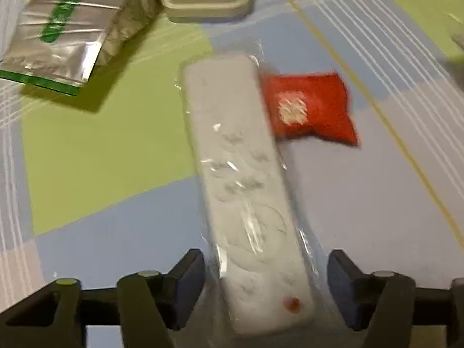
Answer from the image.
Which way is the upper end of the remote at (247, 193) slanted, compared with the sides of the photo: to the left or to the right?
To the left
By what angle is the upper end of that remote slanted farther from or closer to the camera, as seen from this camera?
Farther from the camera by 23°
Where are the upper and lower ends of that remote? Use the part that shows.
(216, 55) and (280, 330)
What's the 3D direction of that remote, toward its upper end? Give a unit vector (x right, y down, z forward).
x=-0.19, y=-0.90, z=0.39
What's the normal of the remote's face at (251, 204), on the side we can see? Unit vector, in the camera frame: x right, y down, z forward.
x=-0.09, y=-0.38, z=-0.92
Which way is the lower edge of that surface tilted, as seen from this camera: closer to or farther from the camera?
Closer to the camera
